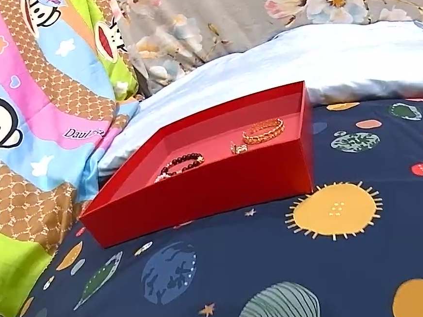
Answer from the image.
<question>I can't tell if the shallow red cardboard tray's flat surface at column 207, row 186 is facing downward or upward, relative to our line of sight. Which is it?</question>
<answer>down</answer>
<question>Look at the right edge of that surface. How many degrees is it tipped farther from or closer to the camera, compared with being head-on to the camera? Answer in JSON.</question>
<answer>{"direction": "closer", "degrees": 16}</answer>
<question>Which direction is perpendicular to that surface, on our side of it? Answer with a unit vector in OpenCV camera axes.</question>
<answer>[-0.24, 0.45, -0.86]</answer>
